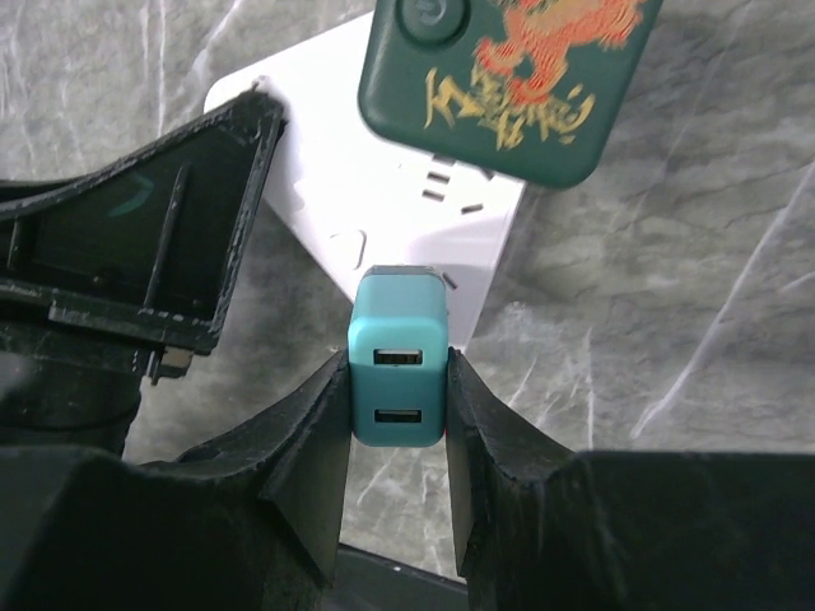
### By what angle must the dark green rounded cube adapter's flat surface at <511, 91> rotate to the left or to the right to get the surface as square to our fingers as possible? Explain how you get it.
Normal (right, down, forward): [-0.16, 0.36, -0.92]
Fingers: [0.02, -0.77, 0.64]
Result: turn it right by 9 deg

